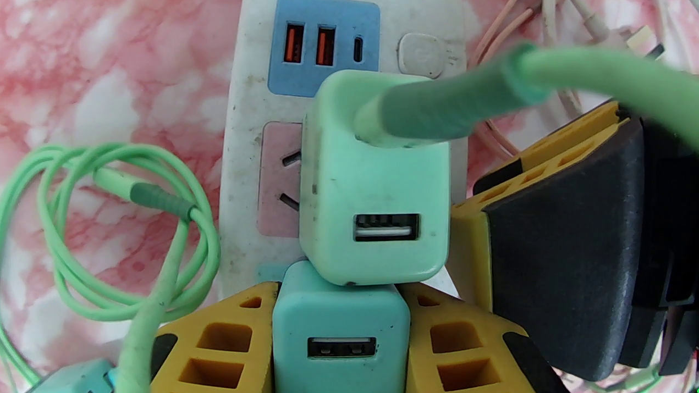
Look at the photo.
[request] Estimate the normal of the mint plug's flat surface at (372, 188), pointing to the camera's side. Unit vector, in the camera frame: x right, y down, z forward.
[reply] x=0.16, y=0.00, z=-0.99
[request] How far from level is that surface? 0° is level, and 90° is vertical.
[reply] 2°
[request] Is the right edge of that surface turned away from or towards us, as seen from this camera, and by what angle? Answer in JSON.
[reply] {"direction": "away", "degrees": 13}
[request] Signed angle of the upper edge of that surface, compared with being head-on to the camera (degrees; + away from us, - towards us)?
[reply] 1
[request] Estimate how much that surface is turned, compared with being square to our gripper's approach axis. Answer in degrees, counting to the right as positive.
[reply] 5
